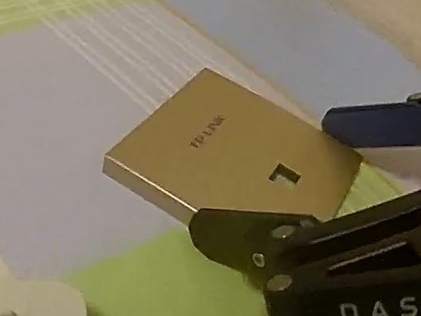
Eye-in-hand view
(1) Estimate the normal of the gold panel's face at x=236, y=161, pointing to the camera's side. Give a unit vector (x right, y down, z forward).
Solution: x=0.26, y=-0.71, z=-0.66
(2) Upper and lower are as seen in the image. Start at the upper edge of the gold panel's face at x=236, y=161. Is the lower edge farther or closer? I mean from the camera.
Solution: closer
